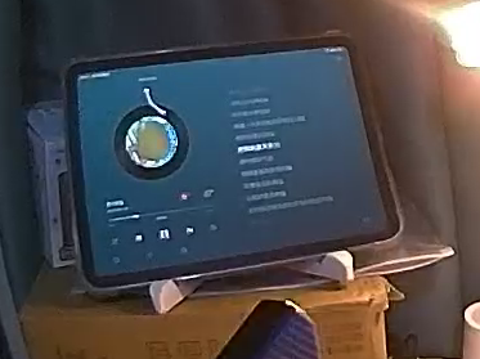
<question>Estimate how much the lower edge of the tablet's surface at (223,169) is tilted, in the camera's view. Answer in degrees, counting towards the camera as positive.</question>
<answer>19</answer>
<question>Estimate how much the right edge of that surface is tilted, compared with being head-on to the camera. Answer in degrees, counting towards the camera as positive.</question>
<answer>-2</answer>
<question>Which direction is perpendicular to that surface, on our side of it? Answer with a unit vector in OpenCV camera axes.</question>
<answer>x=0.05, y=-0.32, z=-0.95</answer>
